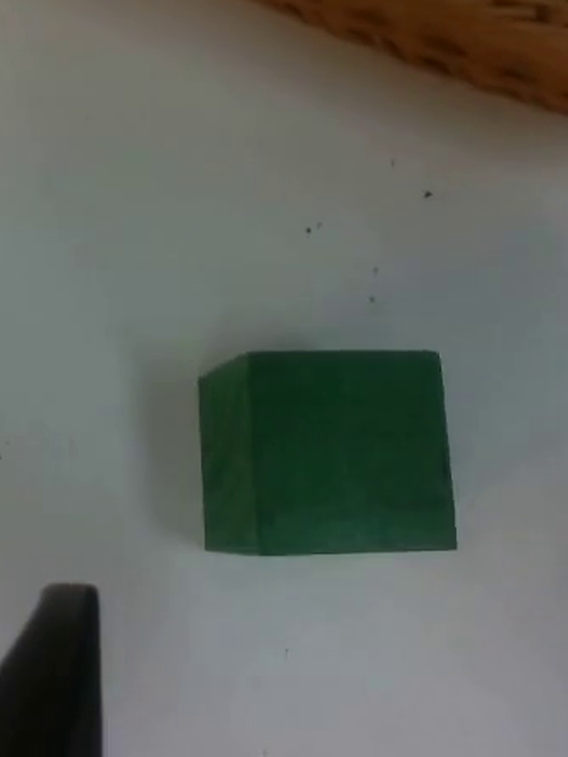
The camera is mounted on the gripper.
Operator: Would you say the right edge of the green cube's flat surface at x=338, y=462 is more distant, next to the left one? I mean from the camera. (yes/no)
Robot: Yes.
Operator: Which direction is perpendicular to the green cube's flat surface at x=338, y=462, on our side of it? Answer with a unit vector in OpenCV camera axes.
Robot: x=0.29, y=-0.18, z=-0.94
